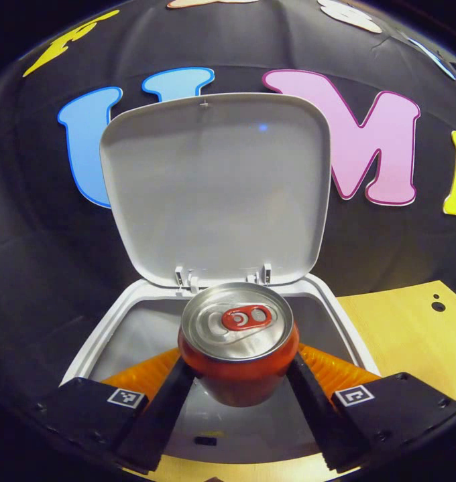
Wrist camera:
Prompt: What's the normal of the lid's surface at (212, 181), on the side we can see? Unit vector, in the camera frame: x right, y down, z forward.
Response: [0.00, 0.51, -0.86]

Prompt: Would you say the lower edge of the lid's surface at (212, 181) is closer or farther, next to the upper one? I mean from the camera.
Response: Farther

